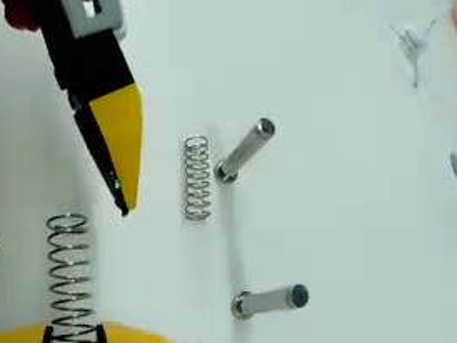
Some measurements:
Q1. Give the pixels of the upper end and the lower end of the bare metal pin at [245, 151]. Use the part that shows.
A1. [272, 121] and [218, 179]

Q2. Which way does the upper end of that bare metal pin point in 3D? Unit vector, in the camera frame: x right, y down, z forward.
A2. [0.39, -0.39, -0.83]

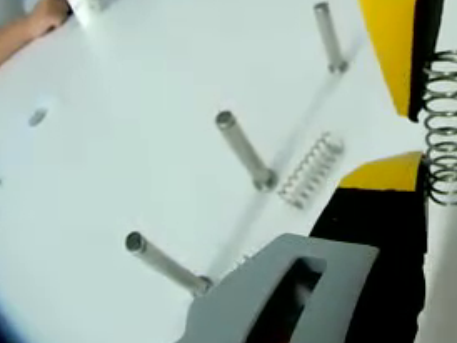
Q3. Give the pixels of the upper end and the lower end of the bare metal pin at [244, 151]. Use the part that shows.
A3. [220, 112] and [271, 188]

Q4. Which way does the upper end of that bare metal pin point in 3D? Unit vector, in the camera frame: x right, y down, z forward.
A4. [-0.44, -0.56, -0.70]

